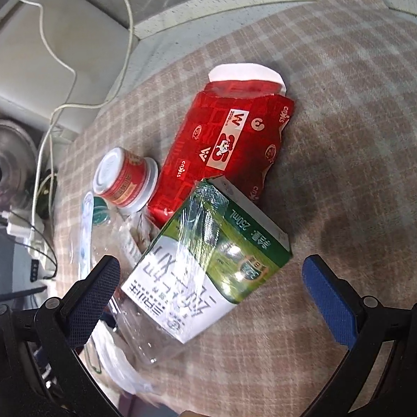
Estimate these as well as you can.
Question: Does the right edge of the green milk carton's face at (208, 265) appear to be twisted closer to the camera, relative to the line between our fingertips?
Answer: yes

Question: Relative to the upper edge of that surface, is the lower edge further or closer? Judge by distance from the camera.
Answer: further

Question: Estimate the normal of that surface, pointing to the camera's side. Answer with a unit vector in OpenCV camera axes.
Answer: [-0.36, 0.16, -0.92]

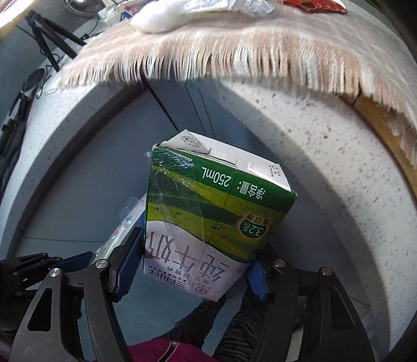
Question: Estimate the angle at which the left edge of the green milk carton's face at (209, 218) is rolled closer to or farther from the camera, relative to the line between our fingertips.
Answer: 18° farther

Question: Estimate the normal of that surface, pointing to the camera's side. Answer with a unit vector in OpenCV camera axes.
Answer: [-0.21, 0.33, -0.92]

